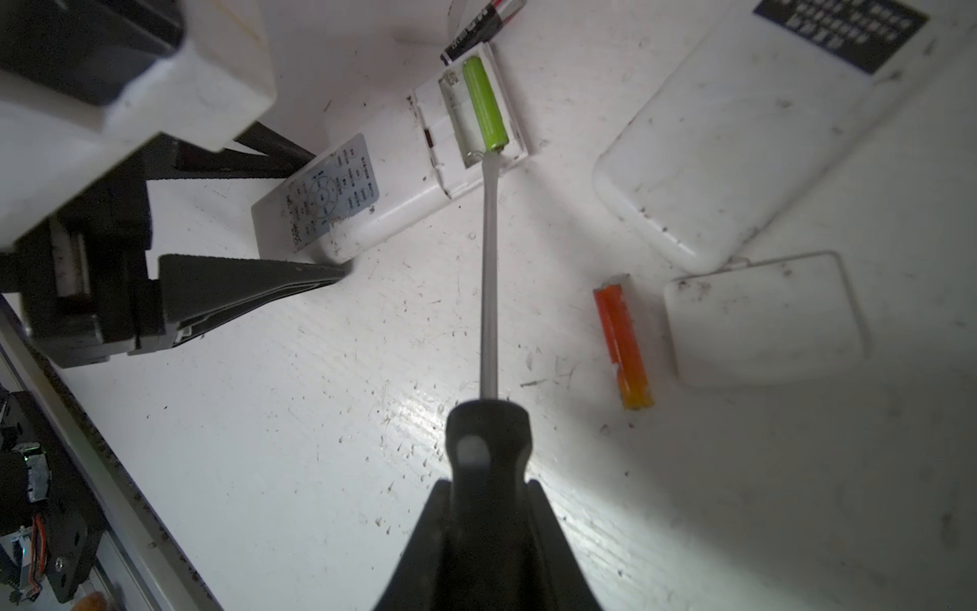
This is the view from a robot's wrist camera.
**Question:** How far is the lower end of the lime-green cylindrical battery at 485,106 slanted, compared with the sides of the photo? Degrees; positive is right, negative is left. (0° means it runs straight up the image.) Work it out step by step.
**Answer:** Ends: lower 500,149; upper 469,58
Result: 19

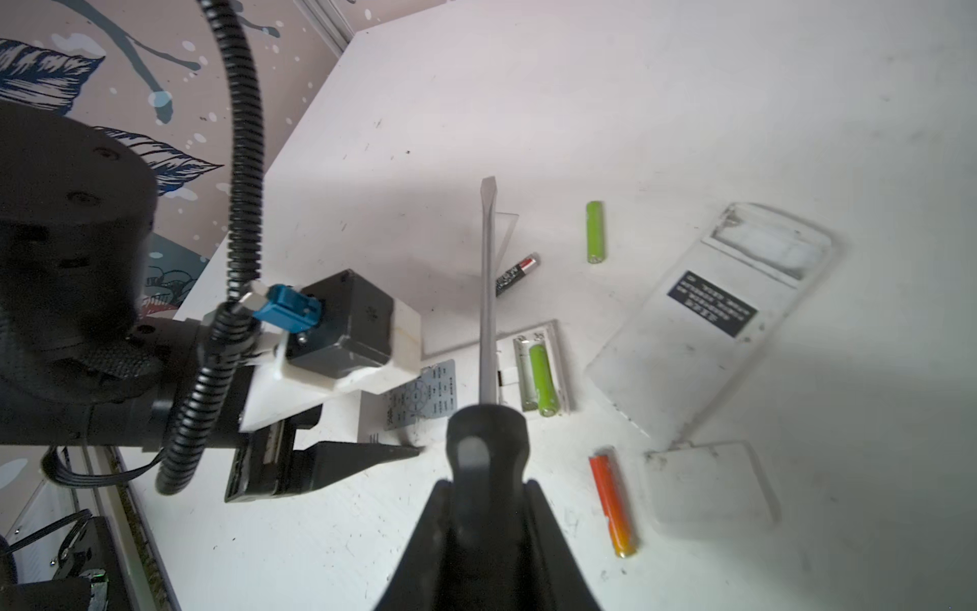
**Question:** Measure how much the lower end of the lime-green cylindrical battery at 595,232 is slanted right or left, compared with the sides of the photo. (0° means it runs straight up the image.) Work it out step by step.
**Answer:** Ends: lower 596,263; upper 594,201
Result: Right by 2°

